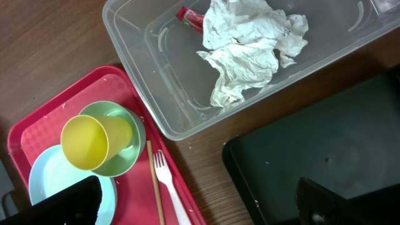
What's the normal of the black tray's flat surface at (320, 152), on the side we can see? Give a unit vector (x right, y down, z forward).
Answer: [-0.20, 0.08, -0.98]
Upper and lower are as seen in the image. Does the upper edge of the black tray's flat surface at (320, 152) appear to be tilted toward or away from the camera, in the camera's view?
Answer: Toward.
